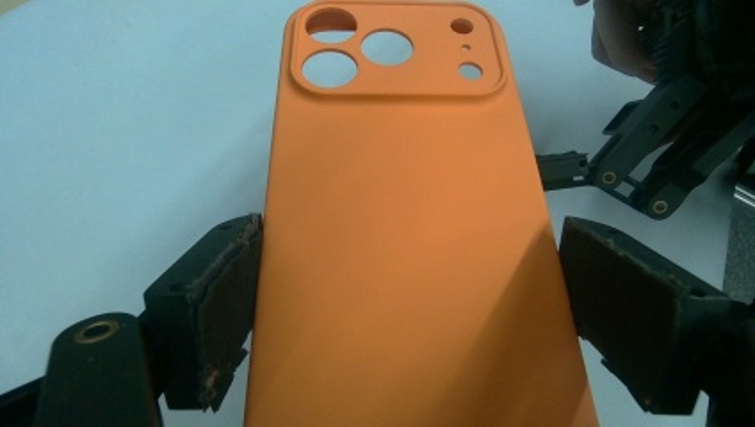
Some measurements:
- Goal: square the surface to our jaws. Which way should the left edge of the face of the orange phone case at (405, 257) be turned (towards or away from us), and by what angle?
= turn it 4 degrees away from us
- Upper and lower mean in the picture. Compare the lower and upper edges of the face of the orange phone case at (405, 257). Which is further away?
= upper
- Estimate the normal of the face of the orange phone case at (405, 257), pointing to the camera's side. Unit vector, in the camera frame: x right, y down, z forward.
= (0.07, -0.37, -0.93)
